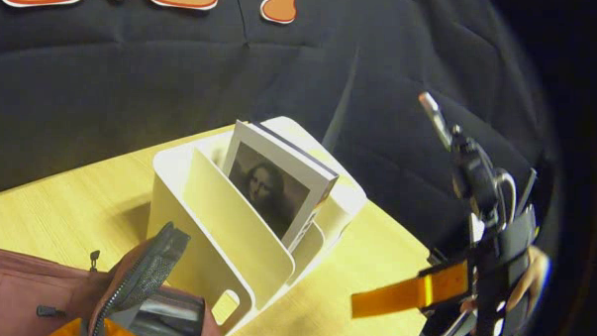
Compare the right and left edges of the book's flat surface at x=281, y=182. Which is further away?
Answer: Left
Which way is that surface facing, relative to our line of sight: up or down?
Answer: Down
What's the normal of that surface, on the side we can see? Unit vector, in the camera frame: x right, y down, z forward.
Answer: (-0.56, 0.16, -0.81)
